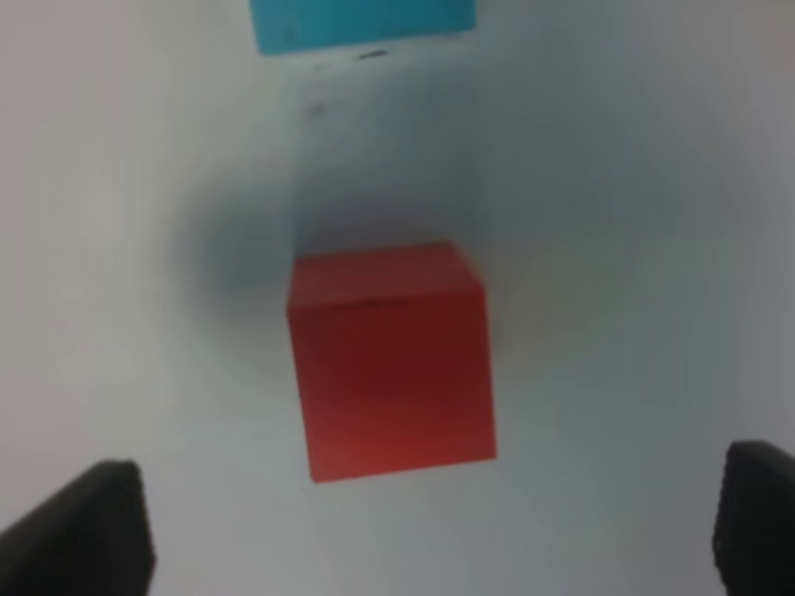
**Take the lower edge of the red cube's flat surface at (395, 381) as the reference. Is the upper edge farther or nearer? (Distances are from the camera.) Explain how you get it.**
Normal (right, down, forward): (0.13, 0.30, -0.95)
Result: Nearer

